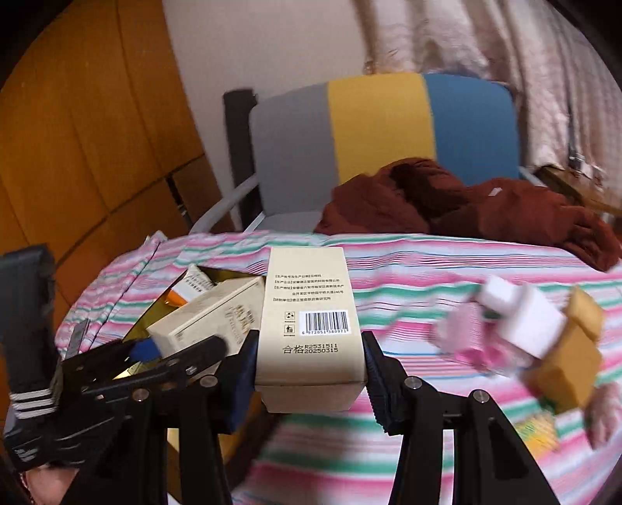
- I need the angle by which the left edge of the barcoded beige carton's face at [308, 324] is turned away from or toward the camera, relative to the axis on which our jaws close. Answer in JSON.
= {"direction": "away", "degrees": 2}
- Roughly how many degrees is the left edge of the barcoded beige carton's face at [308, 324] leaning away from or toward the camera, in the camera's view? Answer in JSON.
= {"direction": "away", "degrees": 2}
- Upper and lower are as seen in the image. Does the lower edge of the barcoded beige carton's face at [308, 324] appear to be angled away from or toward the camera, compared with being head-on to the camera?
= Toward
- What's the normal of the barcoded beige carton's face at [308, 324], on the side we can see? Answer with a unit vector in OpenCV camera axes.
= (-0.02, -0.77, -0.64)
